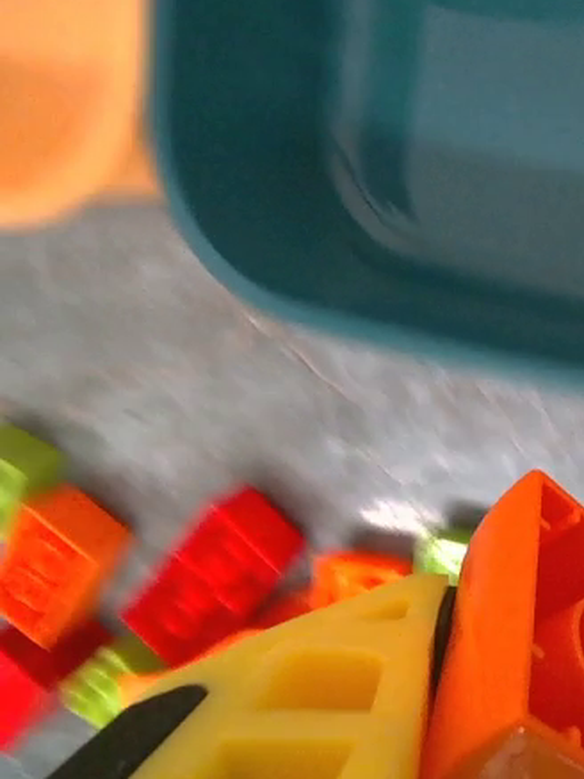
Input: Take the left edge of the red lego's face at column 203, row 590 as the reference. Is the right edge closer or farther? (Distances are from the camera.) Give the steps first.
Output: Normal (right, down, forward): x=-0.52, y=0.23, z=-0.82
Result: Closer.
